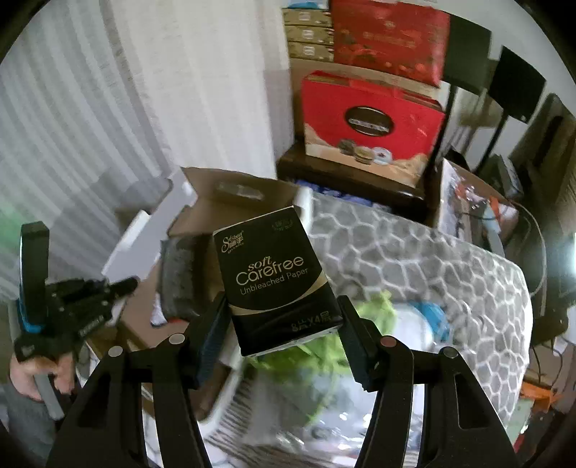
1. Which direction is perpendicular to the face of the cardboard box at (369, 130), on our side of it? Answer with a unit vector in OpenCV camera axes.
(-0.38, 0.81, -0.44)
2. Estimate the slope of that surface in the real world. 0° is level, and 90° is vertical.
88 degrees.
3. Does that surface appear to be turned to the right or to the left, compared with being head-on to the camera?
Left.
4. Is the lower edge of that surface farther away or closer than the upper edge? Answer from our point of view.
Farther away.
